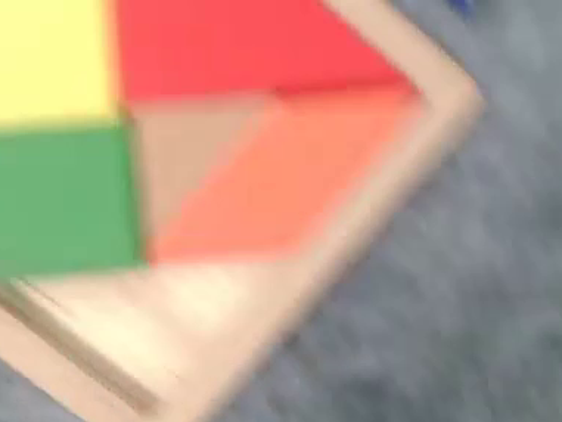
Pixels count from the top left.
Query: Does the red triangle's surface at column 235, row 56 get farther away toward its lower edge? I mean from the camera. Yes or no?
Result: no
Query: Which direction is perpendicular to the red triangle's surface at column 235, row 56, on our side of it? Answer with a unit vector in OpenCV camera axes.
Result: [0.03, -0.14, -0.99]
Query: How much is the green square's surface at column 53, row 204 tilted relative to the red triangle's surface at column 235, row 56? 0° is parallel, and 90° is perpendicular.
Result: 1 degree
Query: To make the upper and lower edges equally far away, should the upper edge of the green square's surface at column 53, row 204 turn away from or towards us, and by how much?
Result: turn it 9 degrees towards us
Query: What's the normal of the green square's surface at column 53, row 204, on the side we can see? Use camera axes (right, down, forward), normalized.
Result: [0.04, -0.15, -0.99]
